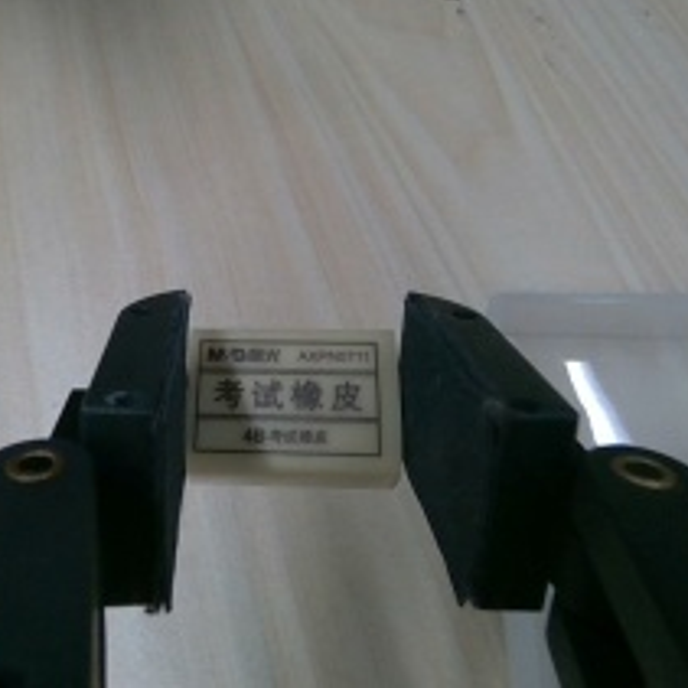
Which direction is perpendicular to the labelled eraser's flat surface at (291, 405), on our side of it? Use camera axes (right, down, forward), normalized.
(0.11, -0.32, -0.94)
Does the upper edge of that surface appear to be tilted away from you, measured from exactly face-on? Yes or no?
yes
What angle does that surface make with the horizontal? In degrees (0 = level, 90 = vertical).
6 degrees
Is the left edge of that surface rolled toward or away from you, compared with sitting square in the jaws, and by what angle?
away by 3 degrees
